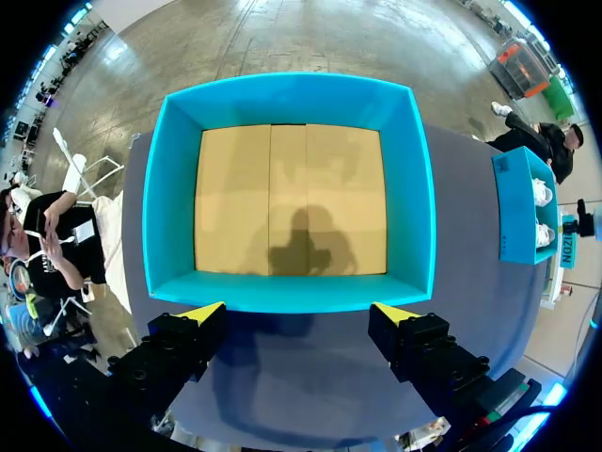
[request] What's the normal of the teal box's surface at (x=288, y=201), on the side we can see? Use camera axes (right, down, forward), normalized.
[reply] [0.01, -0.02, -1.00]
